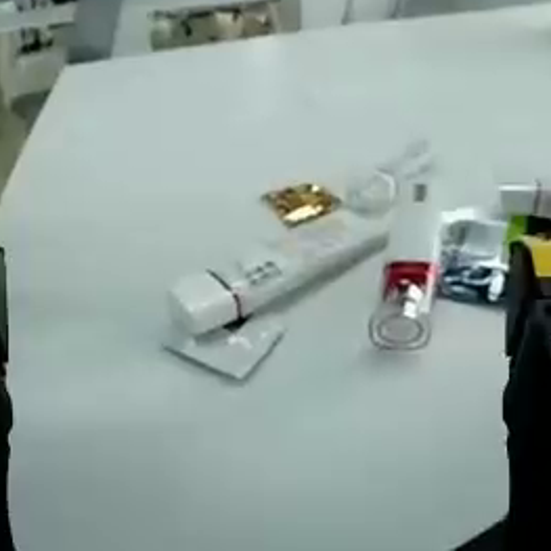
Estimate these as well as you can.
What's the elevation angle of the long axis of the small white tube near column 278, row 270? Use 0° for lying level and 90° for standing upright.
6 degrees

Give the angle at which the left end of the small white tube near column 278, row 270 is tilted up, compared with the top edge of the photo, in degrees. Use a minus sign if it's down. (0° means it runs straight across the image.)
-25

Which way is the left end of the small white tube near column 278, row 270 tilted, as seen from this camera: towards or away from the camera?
towards

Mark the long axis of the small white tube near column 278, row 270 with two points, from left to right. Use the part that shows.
column 171, row 315 and column 381, row 215

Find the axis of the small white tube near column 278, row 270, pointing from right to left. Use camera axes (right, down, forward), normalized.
(-0.76, 0.38, -0.53)

